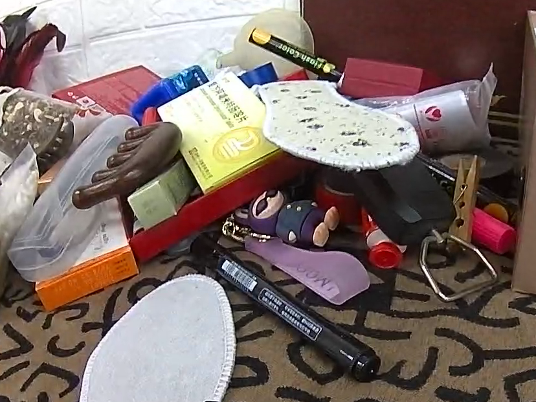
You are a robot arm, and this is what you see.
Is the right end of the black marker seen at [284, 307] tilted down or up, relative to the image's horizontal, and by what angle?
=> down by 35°
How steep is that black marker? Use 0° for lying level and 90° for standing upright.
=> 1°
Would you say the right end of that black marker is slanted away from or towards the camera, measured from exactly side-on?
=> towards
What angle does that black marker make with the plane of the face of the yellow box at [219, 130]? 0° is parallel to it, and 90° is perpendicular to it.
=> 11°
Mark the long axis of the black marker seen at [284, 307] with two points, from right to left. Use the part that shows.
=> [378, 371] and [192, 241]
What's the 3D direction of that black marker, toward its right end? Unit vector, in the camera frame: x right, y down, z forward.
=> [0.59, 0.29, -0.76]
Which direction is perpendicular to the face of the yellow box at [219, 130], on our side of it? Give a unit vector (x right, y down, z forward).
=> [-0.25, -0.67, -0.69]
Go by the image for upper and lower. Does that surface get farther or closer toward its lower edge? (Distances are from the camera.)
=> closer
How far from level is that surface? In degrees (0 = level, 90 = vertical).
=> 21°
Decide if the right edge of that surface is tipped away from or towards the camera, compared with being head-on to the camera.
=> towards
